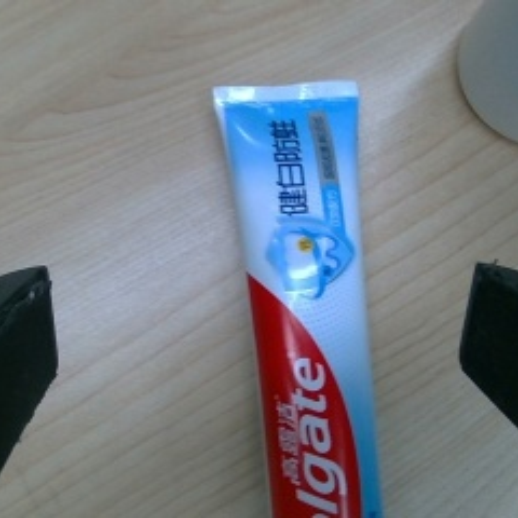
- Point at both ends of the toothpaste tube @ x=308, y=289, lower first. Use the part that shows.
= x=329, y=517 and x=288, y=76
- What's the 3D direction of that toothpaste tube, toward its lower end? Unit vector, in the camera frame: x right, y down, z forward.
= (0.06, 0.96, -0.26)
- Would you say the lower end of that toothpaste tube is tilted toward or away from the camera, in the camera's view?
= Toward
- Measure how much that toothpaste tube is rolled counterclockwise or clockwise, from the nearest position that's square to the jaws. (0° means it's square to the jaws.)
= 3 degrees counterclockwise
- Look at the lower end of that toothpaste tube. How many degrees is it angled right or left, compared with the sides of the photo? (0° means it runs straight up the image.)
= 5 degrees right
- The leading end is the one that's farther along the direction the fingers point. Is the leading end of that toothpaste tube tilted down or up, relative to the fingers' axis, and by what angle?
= 57 degrees up
